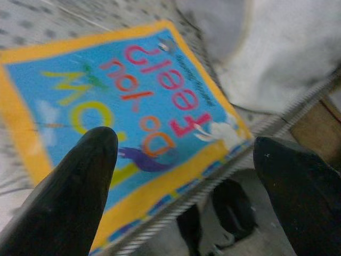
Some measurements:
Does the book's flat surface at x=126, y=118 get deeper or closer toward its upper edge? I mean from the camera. Deeper
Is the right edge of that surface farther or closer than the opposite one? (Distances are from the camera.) Farther
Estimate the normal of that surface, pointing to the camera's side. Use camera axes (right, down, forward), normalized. [0.33, -0.33, -0.88]
